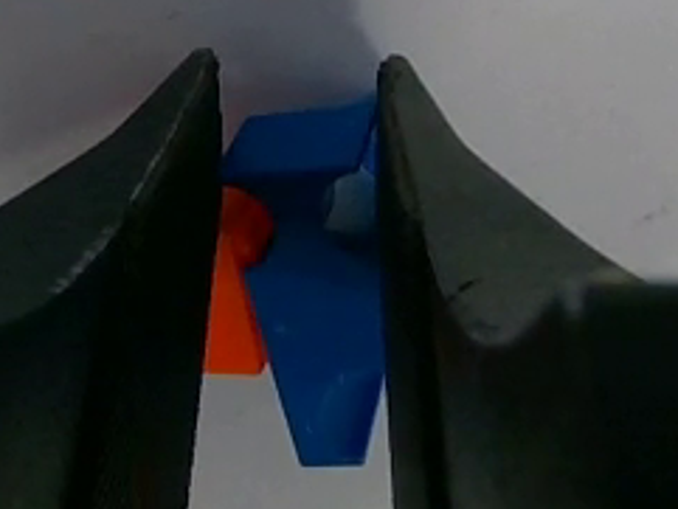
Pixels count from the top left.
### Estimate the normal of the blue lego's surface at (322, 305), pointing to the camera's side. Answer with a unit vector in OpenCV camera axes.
[-0.12, 0.36, -0.93]

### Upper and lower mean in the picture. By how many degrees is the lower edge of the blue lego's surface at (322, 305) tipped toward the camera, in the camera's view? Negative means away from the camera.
-23

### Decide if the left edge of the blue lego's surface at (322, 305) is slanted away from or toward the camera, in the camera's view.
Away from the camera.

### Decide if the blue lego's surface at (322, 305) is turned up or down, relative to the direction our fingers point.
Up.

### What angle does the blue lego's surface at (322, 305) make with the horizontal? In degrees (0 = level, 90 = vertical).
37°.

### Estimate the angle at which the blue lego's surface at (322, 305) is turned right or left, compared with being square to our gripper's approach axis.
Left by 9°.

